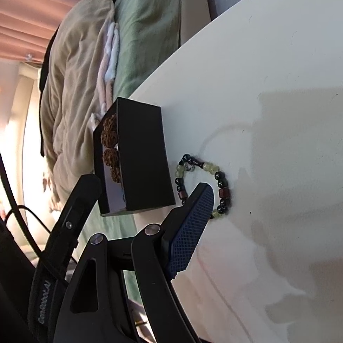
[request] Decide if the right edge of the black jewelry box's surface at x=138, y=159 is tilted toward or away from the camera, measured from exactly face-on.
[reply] away
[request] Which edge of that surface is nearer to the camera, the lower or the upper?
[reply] lower
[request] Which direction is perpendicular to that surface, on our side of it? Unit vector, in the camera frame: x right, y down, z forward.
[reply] x=0.56, y=-0.23, z=-0.80
